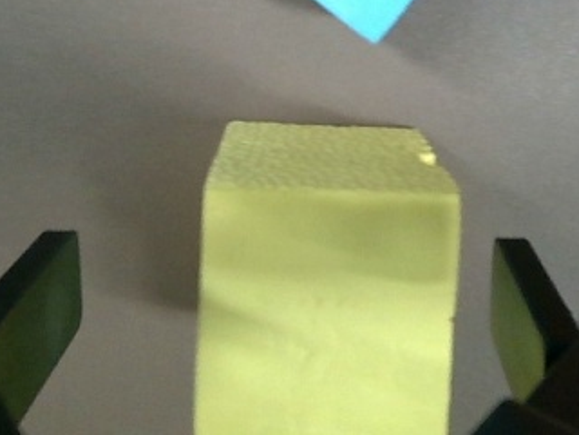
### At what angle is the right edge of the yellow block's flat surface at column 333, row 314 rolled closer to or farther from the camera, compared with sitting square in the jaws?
0 degrees

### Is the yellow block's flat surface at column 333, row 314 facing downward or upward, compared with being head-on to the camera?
Down

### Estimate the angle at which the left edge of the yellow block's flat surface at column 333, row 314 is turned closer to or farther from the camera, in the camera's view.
0 degrees

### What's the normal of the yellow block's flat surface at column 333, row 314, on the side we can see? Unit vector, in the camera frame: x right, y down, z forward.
[-0.06, 0.36, -0.93]

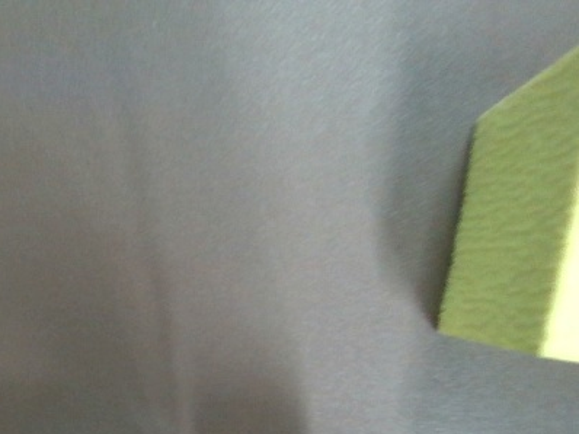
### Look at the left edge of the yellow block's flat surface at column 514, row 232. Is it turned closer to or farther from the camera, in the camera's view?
Farther

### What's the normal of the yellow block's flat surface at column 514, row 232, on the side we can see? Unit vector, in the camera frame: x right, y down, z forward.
[-0.99, -0.12, -0.05]

